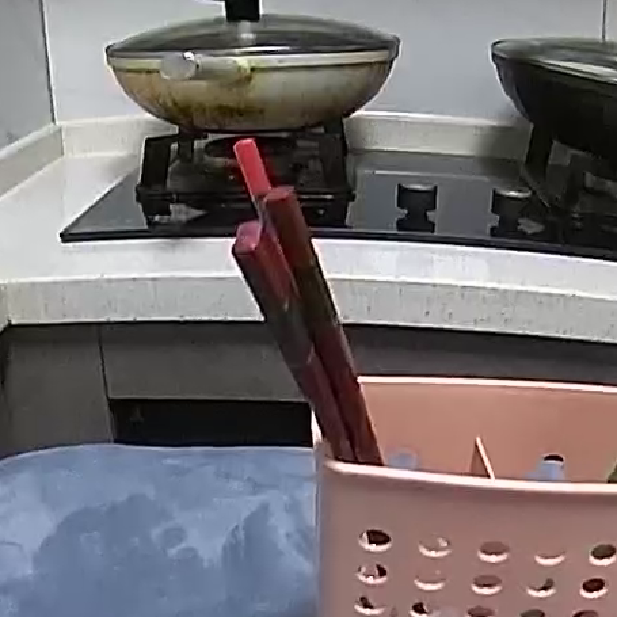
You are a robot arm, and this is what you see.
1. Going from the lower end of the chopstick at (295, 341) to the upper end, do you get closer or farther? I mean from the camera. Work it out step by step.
Ends: upper (241, 223); lower (346, 461)
Axis, lower to upper (right, down, forward): [-0.31, -0.76, -0.57]
Result: closer
